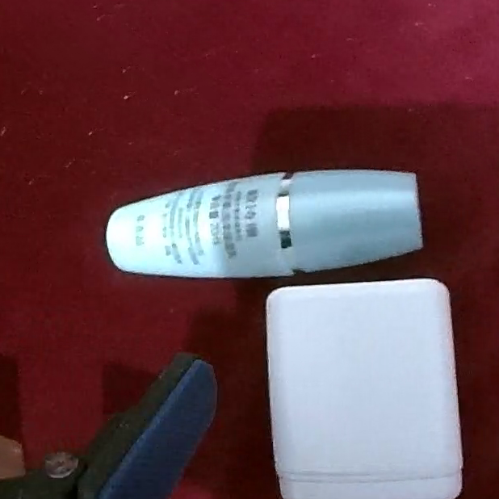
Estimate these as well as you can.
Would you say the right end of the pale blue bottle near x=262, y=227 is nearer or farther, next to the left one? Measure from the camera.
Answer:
Nearer
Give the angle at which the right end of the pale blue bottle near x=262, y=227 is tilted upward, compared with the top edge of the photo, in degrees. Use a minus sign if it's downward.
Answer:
6
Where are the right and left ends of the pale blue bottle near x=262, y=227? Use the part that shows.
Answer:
x=420, y=212 and x=105, y=243
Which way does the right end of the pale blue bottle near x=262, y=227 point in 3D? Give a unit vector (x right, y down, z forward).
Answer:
(0.93, -0.08, -0.35)
